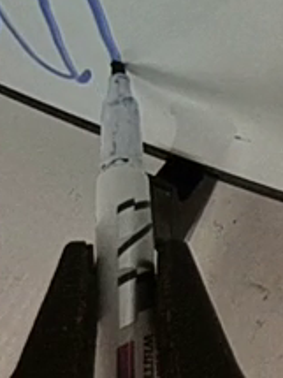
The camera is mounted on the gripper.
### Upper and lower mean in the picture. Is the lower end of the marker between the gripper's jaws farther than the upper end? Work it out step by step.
Ends: lower column 127, row 377; upper column 122, row 62
Axis, upper to lower (right, down, forward): (0.03, 0.74, -0.67)
Result: no

